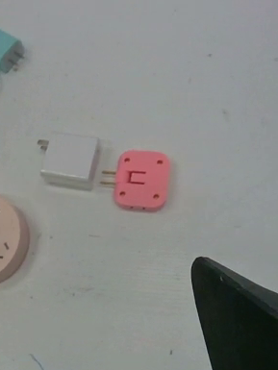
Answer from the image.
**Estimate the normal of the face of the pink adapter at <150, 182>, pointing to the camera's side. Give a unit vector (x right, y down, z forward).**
x=-0.06, y=-0.37, z=-0.93

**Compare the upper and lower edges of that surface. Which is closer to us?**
Lower.

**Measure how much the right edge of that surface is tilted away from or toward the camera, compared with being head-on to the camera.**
Toward by 2°.

